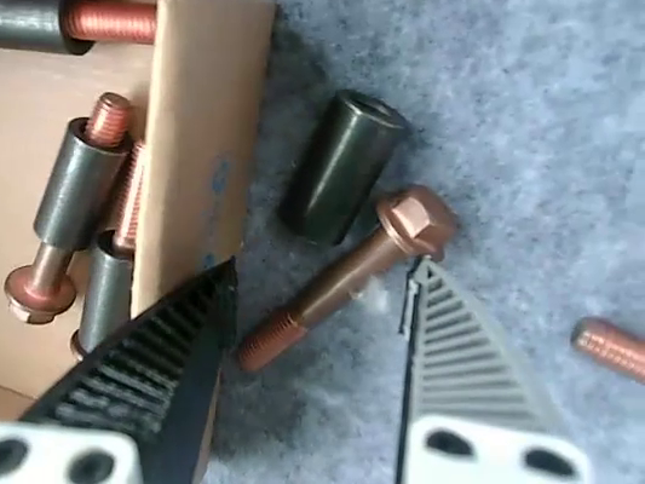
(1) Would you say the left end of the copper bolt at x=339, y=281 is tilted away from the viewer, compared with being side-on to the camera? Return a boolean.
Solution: True
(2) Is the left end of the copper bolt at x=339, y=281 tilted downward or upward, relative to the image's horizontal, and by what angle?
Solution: 39° down
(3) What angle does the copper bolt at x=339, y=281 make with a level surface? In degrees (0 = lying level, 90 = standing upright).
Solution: 9°
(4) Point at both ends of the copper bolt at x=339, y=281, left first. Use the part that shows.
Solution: x=238, y=363 and x=441, y=199
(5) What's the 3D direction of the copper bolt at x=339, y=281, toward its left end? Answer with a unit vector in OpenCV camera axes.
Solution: x=-0.62, y=0.56, z=0.55
